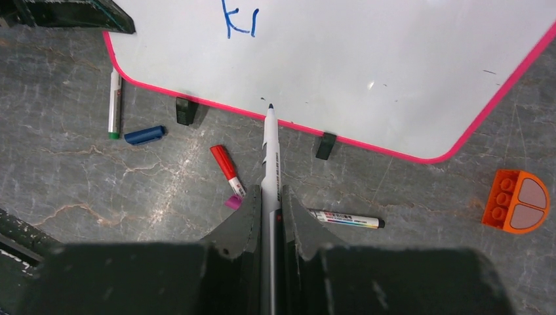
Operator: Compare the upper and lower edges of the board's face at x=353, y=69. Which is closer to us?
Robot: Upper
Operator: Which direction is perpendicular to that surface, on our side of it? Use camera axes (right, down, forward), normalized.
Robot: x=-0.23, y=0.67, z=-0.71
